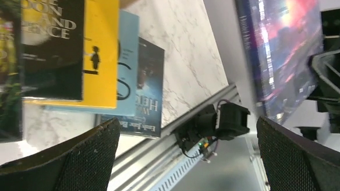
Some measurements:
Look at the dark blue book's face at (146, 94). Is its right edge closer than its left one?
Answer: No
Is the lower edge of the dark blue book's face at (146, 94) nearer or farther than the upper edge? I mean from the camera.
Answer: Nearer
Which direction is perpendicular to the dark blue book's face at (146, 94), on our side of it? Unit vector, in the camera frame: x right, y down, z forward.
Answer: [0.72, -0.16, -0.68]
